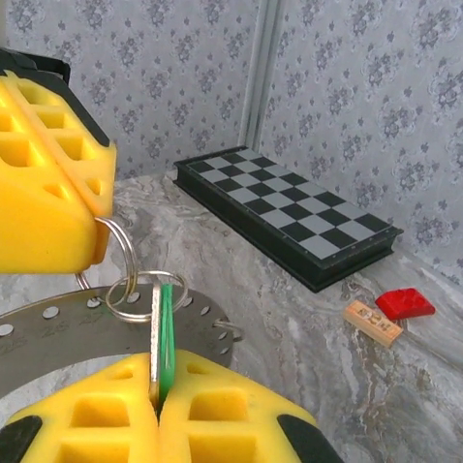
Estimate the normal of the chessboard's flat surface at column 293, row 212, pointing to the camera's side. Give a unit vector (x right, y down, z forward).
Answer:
x=0.13, y=-0.81, z=-0.57
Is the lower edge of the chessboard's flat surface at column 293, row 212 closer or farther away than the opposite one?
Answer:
closer
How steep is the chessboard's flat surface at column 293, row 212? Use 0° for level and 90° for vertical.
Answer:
0°
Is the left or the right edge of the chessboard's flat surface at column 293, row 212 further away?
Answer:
the right edge
